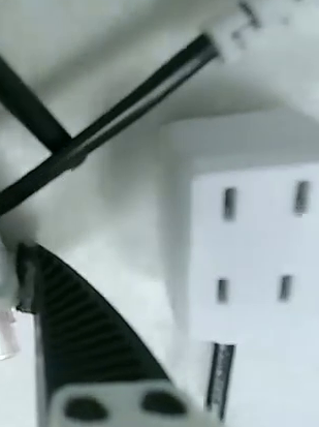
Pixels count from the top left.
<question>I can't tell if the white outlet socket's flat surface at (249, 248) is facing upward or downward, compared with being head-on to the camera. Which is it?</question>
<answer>down</answer>
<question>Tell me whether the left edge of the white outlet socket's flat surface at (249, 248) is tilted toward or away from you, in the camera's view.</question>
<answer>toward</answer>
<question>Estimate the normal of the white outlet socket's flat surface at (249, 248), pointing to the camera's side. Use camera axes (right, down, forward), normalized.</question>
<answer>[0.22, 0.52, -0.83]</answer>
